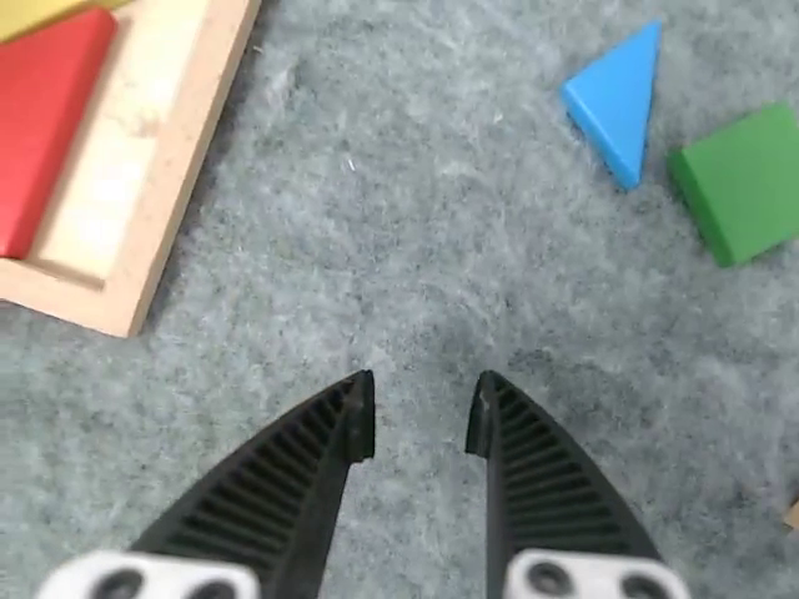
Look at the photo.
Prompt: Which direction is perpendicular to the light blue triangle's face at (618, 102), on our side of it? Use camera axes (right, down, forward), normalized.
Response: x=0.04, y=-0.02, z=-1.00

